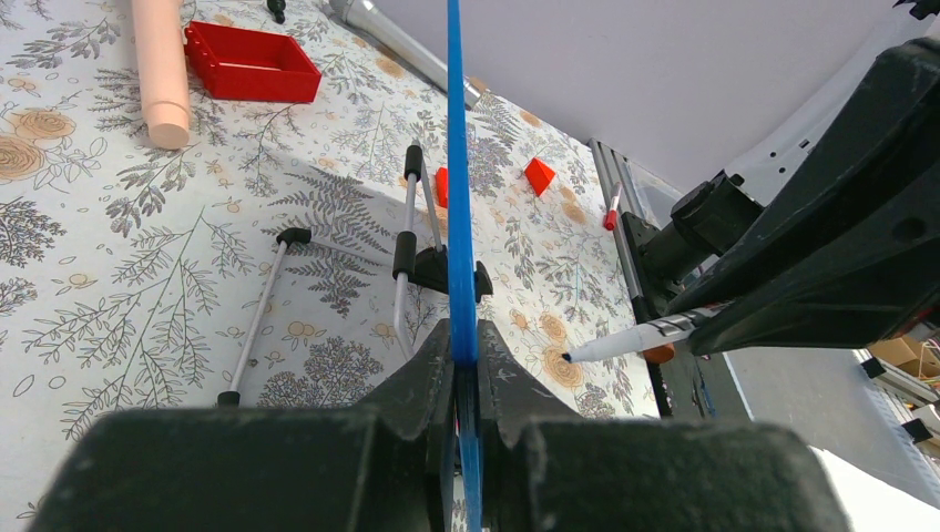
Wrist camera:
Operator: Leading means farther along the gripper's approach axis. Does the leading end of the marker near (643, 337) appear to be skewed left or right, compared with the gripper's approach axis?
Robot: right
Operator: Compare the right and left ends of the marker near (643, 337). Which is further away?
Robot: right
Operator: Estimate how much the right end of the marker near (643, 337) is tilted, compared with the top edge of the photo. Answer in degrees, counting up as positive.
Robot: 18
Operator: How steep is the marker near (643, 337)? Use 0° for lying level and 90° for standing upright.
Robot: 31 degrees
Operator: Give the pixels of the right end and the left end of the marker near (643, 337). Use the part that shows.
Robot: (729, 309) and (564, 362)
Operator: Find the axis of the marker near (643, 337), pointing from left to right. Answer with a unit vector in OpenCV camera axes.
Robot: (0.95, -0.25, 0.17)
